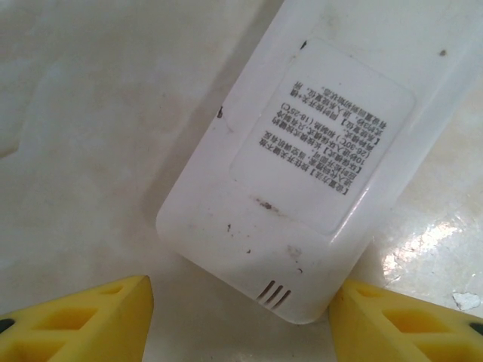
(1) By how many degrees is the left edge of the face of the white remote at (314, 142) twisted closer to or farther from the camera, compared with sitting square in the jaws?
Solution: 5° farther
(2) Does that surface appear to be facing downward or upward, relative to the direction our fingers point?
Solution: up
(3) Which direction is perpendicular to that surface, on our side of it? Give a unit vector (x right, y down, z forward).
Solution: x=-0.07, y=0.04, z=-1.00
